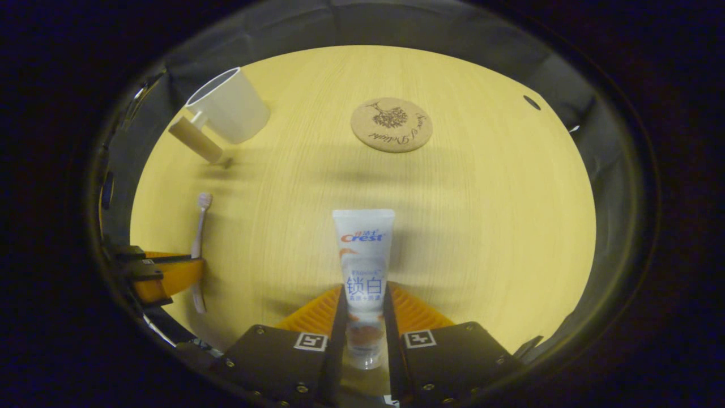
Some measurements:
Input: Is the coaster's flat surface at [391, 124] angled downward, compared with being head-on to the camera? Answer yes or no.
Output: no
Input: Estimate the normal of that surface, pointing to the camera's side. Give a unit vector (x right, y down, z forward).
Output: x=-0.02, y=-0.23, z=-0.97
